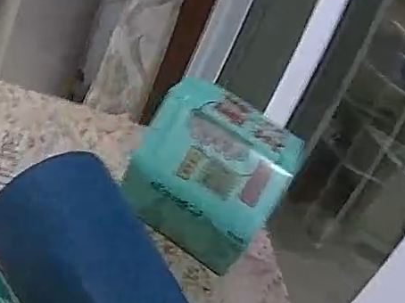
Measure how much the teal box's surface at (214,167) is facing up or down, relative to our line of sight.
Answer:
6 degrees up
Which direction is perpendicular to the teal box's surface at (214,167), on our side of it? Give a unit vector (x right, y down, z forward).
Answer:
x=0.01, y=-0.13, z=-0.99
